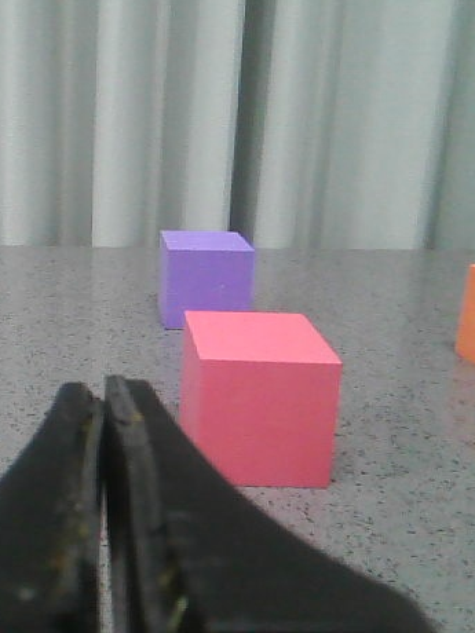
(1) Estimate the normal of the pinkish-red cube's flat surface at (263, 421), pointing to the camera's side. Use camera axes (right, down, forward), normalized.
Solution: [0.16, 0.36, -0.92]
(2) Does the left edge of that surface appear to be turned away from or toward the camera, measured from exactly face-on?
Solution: toward
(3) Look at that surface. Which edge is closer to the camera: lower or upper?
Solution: upper
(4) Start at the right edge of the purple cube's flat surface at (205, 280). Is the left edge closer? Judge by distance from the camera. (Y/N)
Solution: Y
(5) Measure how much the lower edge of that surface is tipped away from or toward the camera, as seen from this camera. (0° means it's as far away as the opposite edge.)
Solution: 19 deg away
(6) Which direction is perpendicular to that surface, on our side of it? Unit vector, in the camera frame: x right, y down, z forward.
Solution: [0.22, 0.37, -0.90]
